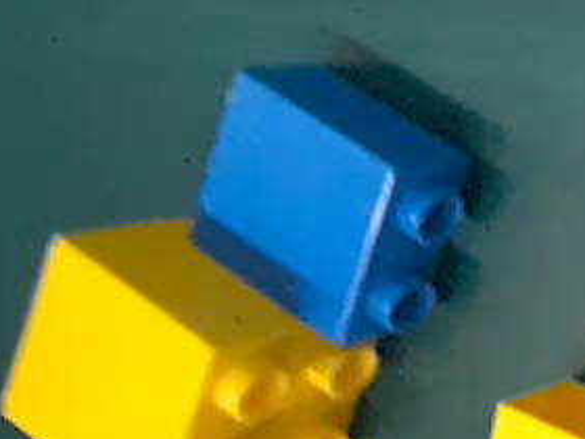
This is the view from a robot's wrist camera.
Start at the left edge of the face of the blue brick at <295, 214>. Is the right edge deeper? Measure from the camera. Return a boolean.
false
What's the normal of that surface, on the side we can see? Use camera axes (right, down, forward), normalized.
[-0.77, 0.07, -0.63]
